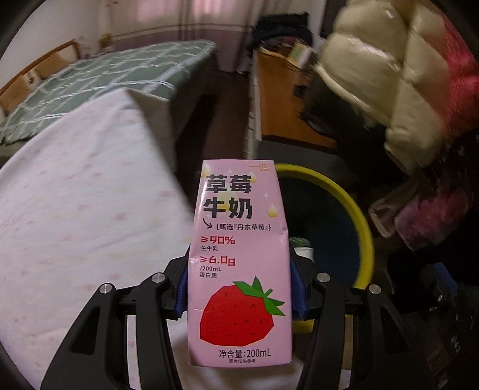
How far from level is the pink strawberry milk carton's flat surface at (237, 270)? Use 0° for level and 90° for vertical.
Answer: 7°
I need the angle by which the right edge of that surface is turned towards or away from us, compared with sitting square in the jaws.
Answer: 0°
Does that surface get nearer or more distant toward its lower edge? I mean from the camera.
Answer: Nearer
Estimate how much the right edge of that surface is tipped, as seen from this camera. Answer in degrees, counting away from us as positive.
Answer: 1
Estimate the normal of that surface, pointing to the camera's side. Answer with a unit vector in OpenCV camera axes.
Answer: [0.03, -0.55, -0.84]
